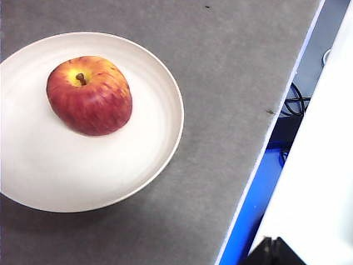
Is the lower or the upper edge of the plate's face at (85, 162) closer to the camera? The lower edge.
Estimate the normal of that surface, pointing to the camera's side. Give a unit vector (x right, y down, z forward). (-0.07, -0.43, -0.90)
